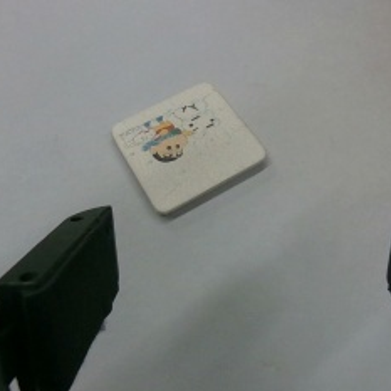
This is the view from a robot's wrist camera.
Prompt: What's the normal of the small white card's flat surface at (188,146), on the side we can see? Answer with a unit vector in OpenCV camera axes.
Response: (-0.13, -0.46, -0.88)

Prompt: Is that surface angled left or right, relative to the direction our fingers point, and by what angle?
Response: 5 degrees left

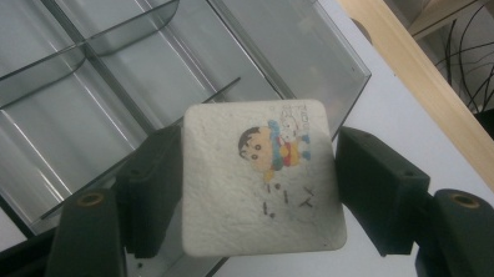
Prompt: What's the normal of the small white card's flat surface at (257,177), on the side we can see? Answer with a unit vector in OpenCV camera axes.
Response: (0.05, -0.26, -0.96)

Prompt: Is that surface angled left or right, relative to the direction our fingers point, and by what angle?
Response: 0 degrees

